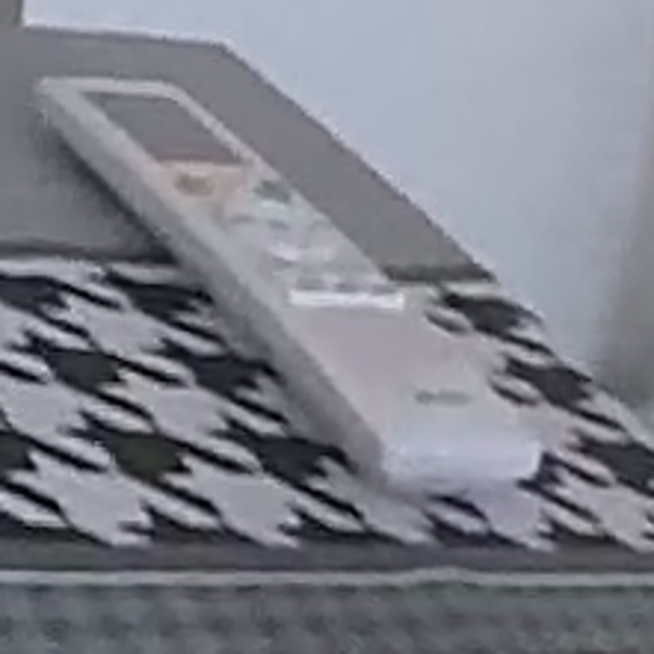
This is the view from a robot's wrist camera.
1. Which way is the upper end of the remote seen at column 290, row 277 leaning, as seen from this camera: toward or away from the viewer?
Away
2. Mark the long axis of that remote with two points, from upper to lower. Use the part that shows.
column 58, row 58 and column 504, row 514
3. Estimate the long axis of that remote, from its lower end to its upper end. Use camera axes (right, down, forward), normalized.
(-0.52, -0.49, 0.70)
